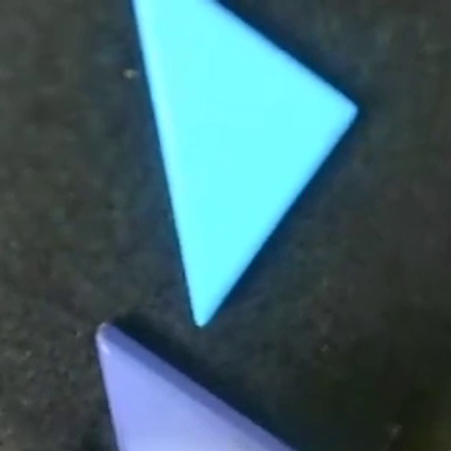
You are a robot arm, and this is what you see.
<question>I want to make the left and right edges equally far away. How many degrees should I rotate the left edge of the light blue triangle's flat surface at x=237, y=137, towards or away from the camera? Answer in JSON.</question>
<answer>{"turn": "away", "degrees": 2}</answer>
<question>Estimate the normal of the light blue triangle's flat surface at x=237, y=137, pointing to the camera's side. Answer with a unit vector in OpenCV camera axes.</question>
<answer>[0.02, 0.18, -0.98]</answer>
